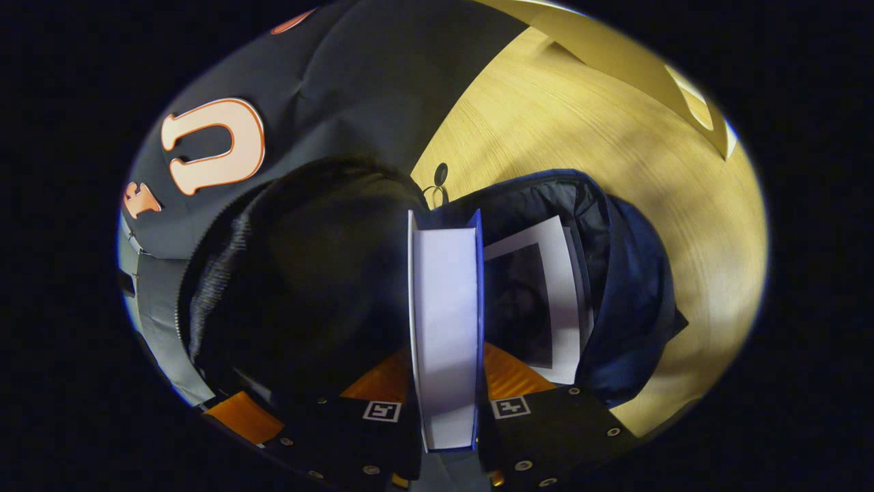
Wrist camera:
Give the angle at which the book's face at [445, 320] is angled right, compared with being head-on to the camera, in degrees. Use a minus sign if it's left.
4
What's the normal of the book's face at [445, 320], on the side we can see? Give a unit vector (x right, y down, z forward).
x=0.03, y=-0.19, z=-0.98
